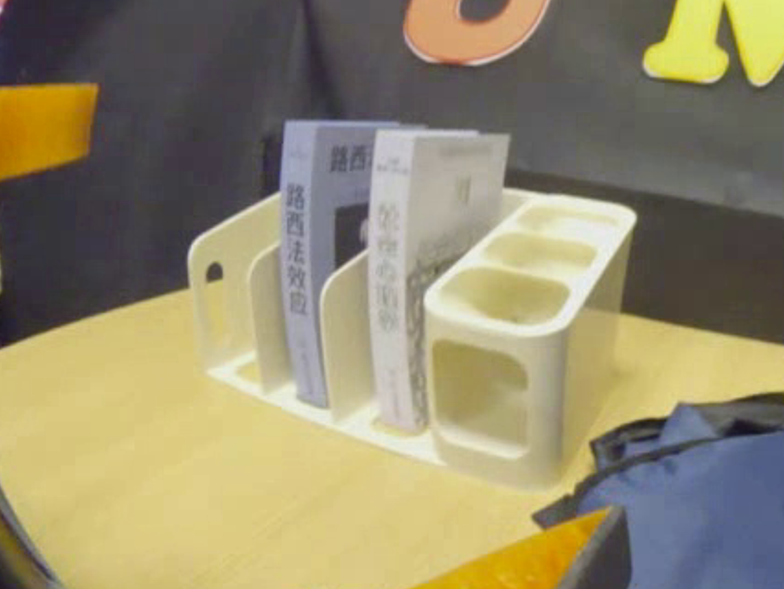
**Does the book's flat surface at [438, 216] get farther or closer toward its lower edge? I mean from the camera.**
farther

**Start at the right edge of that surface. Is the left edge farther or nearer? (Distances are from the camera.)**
nearer

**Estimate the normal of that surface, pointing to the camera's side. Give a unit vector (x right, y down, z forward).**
[0.86, 0.16, -0.49]

